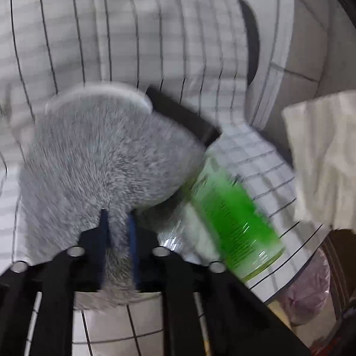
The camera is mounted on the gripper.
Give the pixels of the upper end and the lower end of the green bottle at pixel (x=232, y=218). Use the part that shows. (x=197, y=166) and (x=261, y=271)
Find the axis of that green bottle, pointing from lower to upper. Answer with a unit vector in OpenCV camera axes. (-0.44, -0.69, 0.58)
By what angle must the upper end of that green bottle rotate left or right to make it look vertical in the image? Turn it right by 32 degrees.
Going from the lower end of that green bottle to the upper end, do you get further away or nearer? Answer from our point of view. Further away.
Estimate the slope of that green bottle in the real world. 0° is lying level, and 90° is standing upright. 2 degrees.
